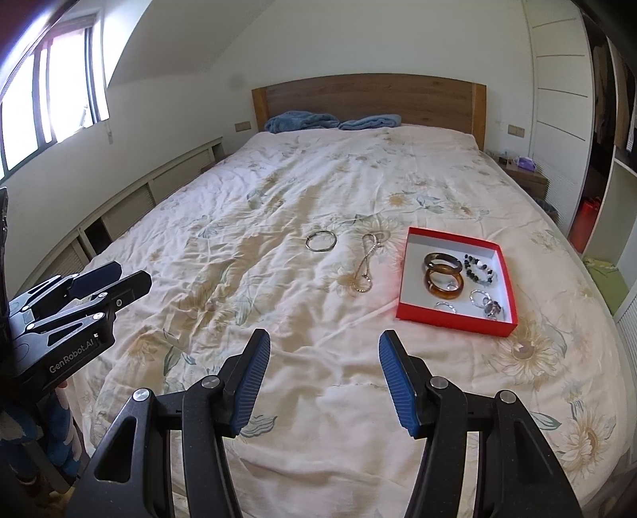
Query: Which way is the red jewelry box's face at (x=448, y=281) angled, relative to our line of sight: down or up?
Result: Up
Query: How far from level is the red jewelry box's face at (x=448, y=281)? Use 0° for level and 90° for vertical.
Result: 3°
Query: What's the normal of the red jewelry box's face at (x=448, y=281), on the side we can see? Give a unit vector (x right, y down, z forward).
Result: x=-0.13, y=-0.74, z=-0.66
